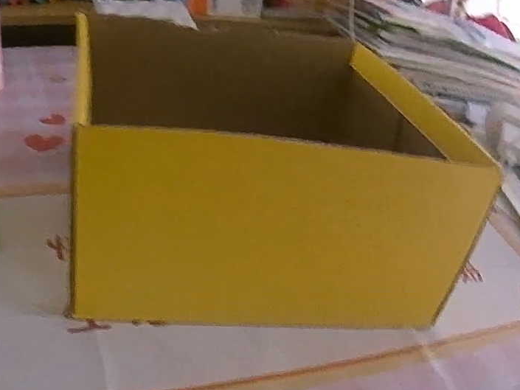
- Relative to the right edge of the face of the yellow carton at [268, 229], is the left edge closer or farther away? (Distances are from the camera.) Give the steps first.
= Normal (right, down, forward): (0.24, 0.55, -0.80)
Result: Closer
